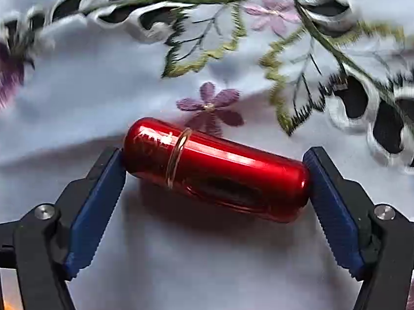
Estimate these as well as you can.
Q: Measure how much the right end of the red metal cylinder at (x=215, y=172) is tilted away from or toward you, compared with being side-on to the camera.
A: 4 degrees toward
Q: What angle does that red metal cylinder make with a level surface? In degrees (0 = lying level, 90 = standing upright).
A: 4 degrees
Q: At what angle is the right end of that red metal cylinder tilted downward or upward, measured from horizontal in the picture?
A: 17 degrees down
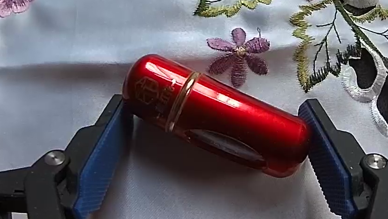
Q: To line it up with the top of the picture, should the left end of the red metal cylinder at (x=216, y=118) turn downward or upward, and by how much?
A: turn it 24 degrees down
